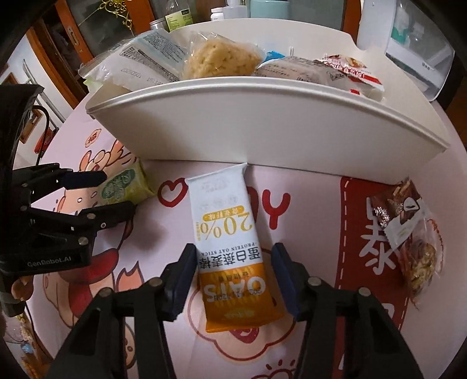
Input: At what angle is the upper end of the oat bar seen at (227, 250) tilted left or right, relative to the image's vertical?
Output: 11° left
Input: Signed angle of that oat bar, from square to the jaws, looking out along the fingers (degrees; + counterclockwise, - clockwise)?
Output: 15
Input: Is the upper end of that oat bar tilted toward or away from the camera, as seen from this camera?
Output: away
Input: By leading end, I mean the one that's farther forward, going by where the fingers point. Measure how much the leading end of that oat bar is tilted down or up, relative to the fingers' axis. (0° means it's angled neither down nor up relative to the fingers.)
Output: 48° up
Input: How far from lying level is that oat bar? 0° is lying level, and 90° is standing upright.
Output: 3°
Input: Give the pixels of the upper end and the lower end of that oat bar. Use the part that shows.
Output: (213, 168) and (244, 330)
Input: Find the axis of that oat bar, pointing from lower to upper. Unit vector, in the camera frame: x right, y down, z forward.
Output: [-0.19, -0.84, 0.51]
